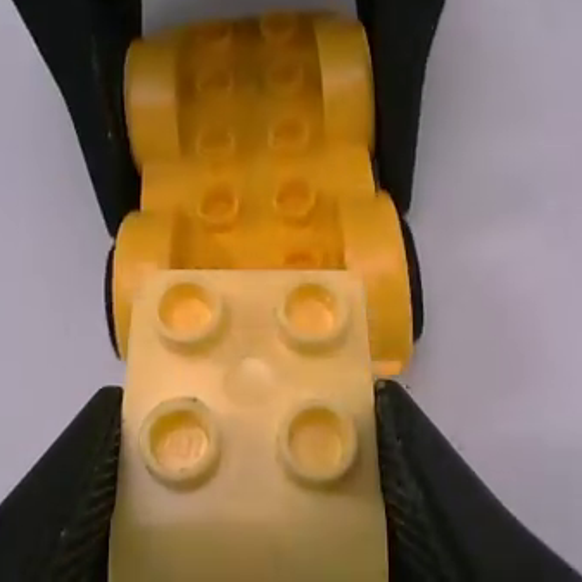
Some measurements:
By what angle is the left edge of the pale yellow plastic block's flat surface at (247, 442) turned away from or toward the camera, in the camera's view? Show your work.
Normal (right, down, forward): x=0.06, y=-0.40, z=-0.91
Result: 0°.
